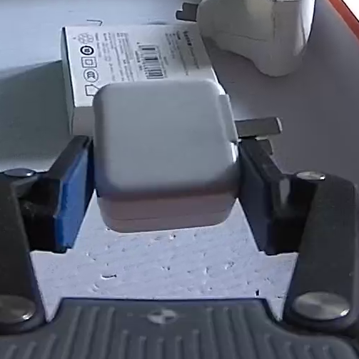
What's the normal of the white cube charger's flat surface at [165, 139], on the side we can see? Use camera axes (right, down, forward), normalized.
(0.03, -0.49, -0.87)

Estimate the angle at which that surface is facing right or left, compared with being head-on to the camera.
right by 1°

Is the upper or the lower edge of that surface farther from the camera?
the upper edge

